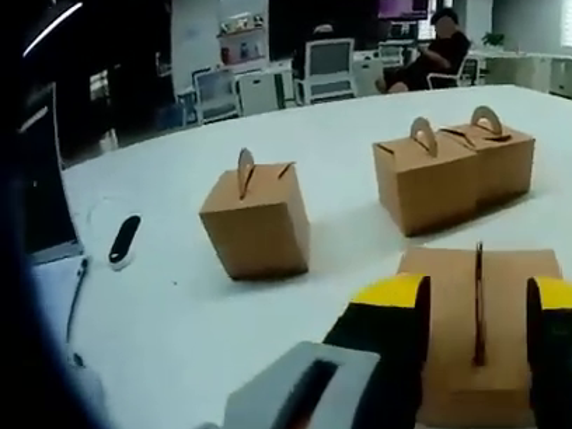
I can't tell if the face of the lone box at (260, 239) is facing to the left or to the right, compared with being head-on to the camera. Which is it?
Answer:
left
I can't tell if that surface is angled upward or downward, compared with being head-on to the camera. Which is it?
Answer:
down
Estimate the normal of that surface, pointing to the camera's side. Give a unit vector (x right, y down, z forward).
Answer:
x=-0.07, y=0.53, z=-0.84
